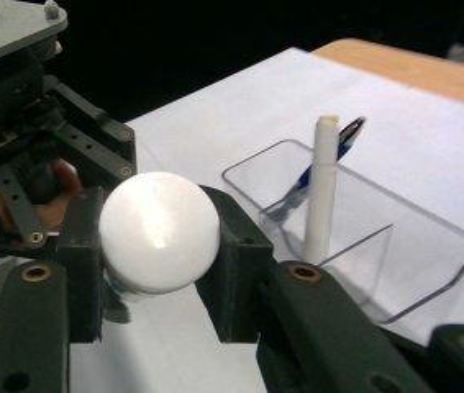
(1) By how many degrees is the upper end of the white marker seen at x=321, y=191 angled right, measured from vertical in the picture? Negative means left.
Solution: 5
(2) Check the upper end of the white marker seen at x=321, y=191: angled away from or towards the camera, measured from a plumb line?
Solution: Away.
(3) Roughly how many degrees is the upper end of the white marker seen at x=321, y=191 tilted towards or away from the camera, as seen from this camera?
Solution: Towards by 20°.
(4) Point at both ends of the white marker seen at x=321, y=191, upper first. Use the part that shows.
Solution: x=328, y=116 and x=314, y=263
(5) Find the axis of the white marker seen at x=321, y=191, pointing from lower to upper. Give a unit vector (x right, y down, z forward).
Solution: x=0.01, y=-0.94, z=-0.35
